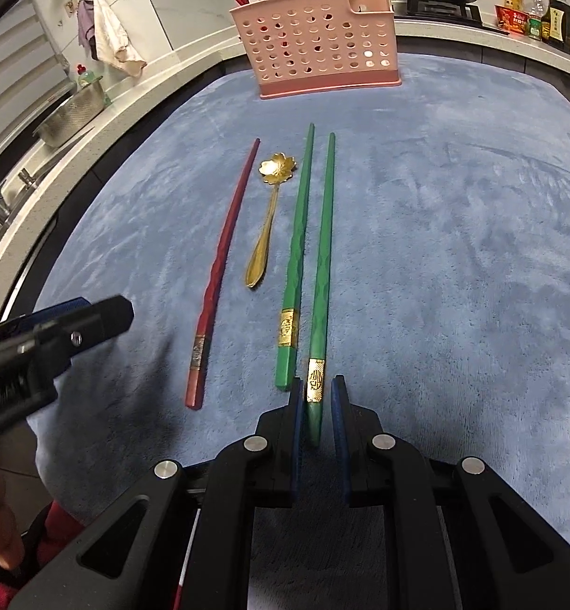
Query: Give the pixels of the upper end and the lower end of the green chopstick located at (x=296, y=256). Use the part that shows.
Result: (x=312, y=123) and (x=283, y=390)
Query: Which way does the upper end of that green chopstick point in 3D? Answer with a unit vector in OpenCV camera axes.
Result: (0.09, -0.87, 0.48)
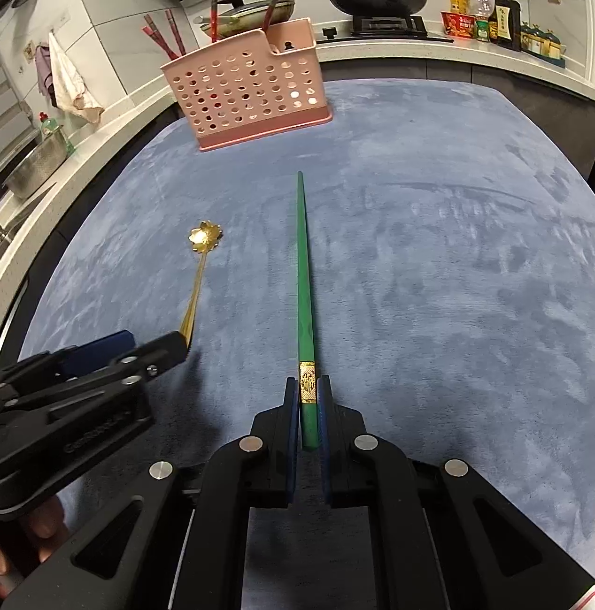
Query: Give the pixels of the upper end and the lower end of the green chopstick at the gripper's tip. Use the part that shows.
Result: (x=299, y=171) and (x=311, y=450)
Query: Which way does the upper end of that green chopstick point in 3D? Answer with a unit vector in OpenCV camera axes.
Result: (-0.01, -0.74, 0.67)
